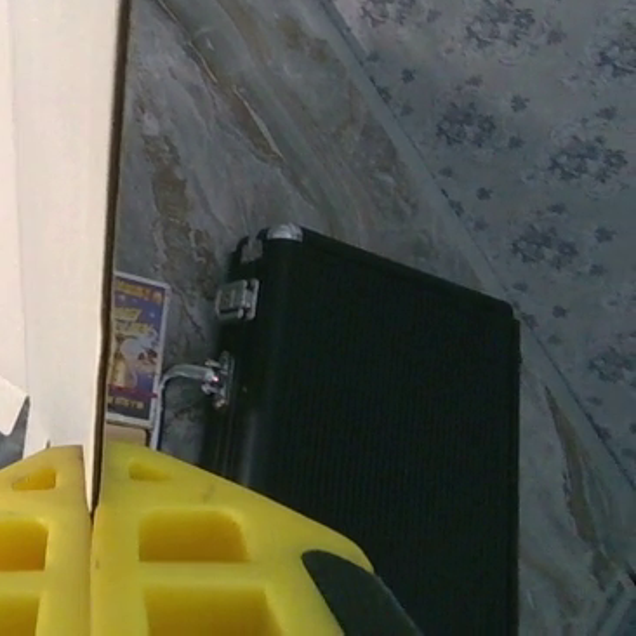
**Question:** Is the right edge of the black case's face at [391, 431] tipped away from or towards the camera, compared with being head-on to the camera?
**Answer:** away

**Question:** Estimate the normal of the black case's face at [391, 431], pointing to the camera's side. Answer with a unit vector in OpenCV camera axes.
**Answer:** [0.62, -0.11, -0.77]

